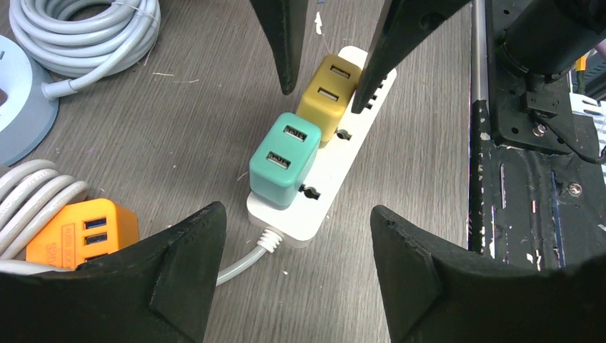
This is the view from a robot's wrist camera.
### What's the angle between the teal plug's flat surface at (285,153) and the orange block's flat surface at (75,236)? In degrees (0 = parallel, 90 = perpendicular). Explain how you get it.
Normal (right, down, forward): [0.12, -0.32, -0.94]
Other normal: [0.13, -0.37, -0.92]
Result: 3°

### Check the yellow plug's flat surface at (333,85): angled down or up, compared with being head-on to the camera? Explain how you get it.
Normal (right, down, forward): [0.12, -0.33, -0.94]
Result: Up

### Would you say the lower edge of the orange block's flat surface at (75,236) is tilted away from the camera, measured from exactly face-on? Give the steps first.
Normal (right, down, forward): [0.13, -0.37, -0.92]
Result: No

